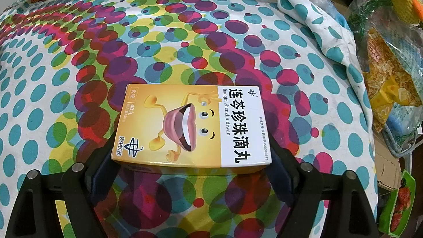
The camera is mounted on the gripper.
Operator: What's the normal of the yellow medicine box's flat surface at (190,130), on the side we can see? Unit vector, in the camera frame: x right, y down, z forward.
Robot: (0.09, -0.42, -0.90)
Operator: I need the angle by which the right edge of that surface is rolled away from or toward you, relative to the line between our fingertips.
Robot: 1 degree toward
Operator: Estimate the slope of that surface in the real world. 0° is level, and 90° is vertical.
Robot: 0 degrees
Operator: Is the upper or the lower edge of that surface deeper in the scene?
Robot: upper
